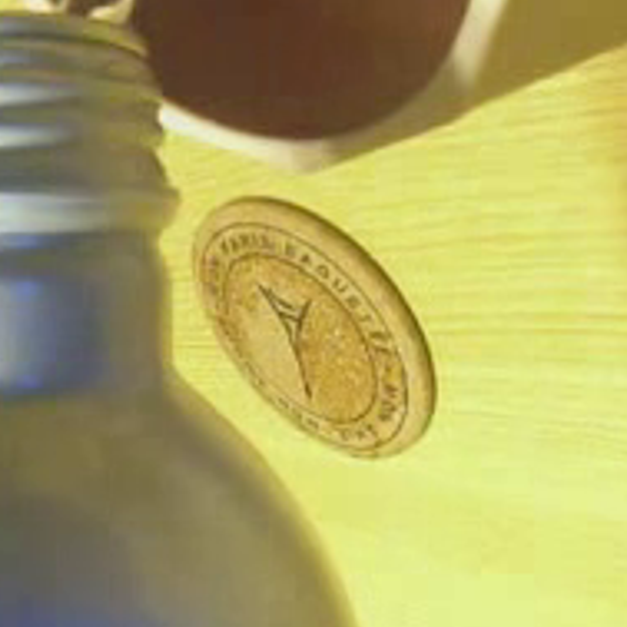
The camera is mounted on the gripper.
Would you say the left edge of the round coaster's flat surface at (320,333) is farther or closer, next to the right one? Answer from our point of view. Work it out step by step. Normal (right, down, forward): x=-0.67, y=0.45, z=-0.59
Result: Farther
